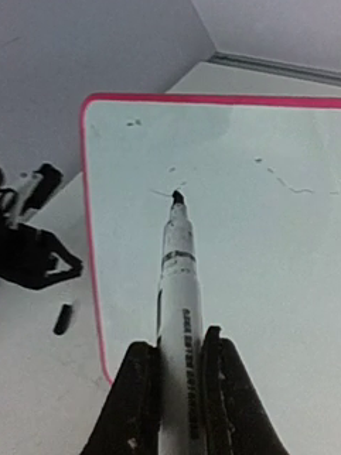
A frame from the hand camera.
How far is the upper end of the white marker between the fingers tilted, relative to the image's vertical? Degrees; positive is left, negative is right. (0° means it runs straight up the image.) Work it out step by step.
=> Ends: upper (x=182, y=191); lower (x=179, y=454)
Result: -1
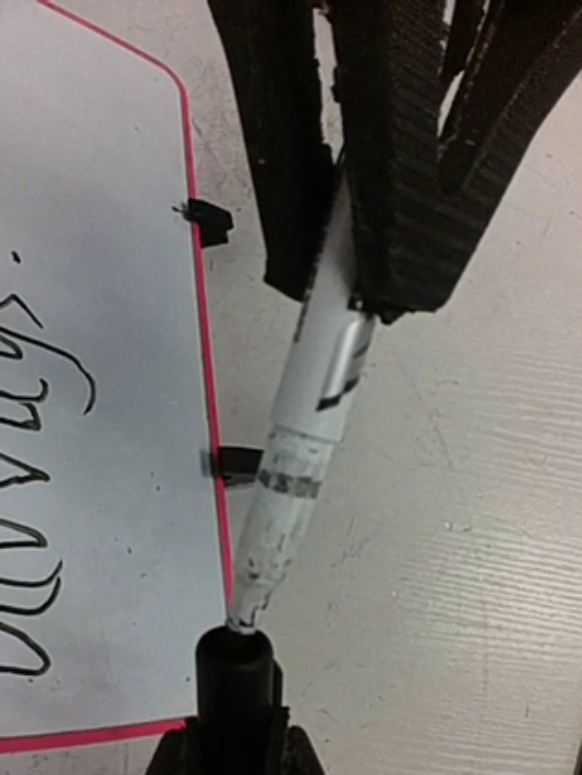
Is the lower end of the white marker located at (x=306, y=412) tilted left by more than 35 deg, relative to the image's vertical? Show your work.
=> Ends: lower (x=246, y=634); upper (x=360, y=189)
Result: No.
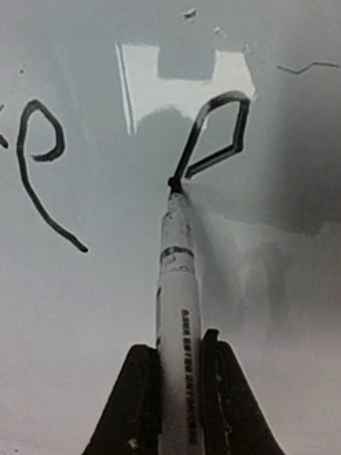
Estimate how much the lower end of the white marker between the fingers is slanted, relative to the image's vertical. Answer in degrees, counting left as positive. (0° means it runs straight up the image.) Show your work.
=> Ends: lower (x=182, y=454); upper (x=174, y=191)
Result: -2
